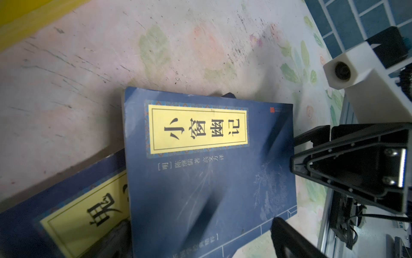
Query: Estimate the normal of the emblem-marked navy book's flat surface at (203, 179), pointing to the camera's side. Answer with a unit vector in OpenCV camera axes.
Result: x=0.56, y=-0.13, z=-0.82
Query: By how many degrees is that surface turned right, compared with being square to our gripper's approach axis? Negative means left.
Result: 35
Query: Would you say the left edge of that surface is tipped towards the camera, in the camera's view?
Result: yes
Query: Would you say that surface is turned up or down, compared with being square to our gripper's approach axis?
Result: up
